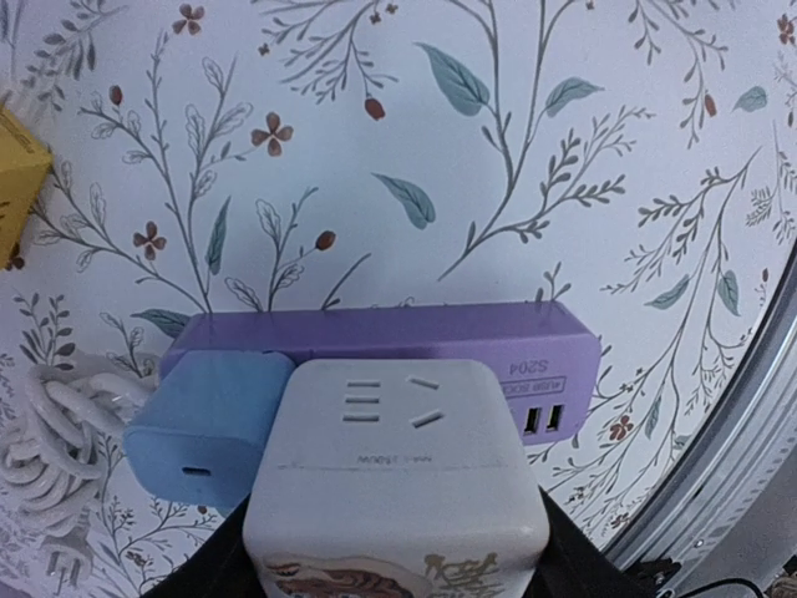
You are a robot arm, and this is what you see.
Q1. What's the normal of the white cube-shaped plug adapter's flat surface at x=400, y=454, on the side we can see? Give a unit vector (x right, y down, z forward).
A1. (0.02, -0.91, -0.41)

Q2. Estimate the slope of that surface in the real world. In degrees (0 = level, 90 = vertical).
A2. 87°

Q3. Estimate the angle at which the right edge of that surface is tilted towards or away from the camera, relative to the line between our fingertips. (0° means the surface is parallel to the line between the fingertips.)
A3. 1° away from the camera

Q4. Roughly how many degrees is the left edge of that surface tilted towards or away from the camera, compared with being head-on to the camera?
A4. 2° towards the camera

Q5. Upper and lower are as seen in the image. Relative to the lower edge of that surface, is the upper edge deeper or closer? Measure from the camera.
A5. Deeper

